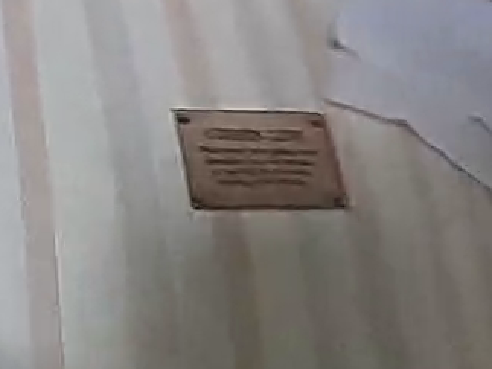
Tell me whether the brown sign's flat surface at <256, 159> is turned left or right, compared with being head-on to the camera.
right
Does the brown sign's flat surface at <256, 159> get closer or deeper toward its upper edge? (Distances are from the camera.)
deeper
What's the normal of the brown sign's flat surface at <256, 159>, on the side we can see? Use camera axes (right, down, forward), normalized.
[0.31, -0.52, -0.79]
